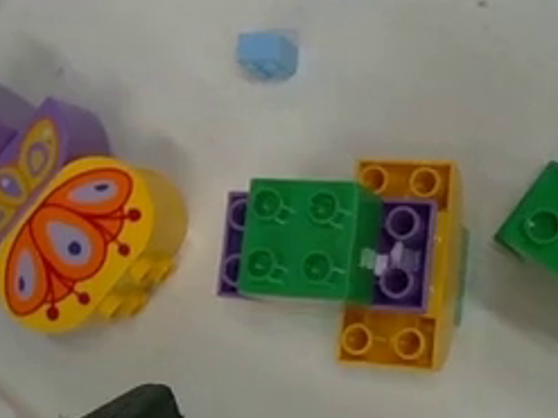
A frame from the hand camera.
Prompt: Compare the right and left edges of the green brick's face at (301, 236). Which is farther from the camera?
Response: left

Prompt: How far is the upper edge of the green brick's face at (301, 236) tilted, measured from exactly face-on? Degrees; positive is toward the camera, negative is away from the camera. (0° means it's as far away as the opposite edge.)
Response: -10

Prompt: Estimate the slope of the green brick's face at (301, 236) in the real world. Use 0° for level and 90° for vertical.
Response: 2 degrees

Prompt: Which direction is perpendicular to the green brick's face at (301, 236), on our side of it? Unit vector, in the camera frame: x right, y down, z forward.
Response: (-0.36, -0.19, -0.91)

